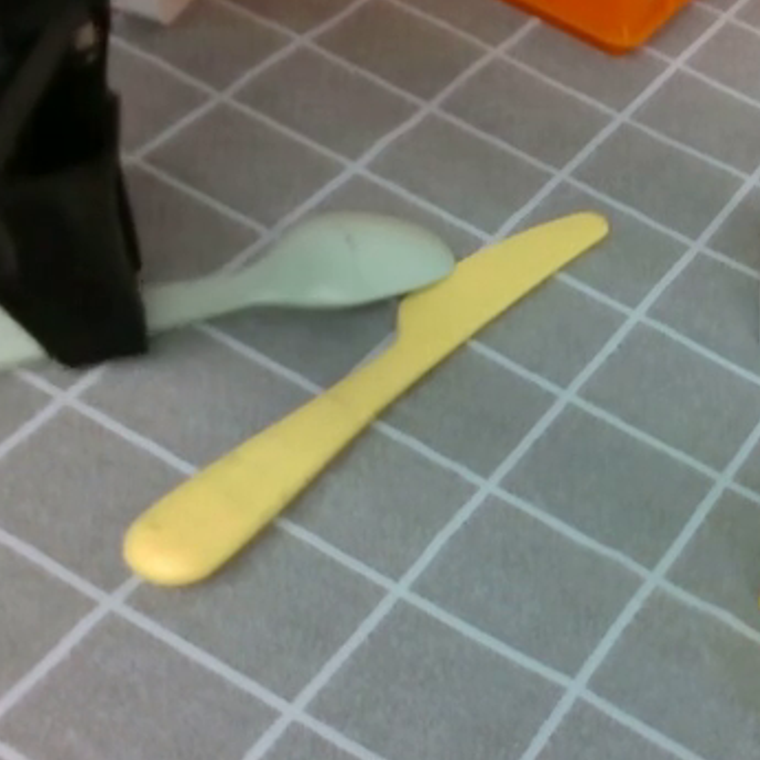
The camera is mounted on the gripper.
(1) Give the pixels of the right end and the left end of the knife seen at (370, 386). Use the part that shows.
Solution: (589, 199) and (141, 578)
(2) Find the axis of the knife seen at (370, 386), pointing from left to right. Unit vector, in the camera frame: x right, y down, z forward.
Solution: (0.61, -0.53, 0.59)
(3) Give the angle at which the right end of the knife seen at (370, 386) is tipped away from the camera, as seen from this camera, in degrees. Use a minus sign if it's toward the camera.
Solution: 37
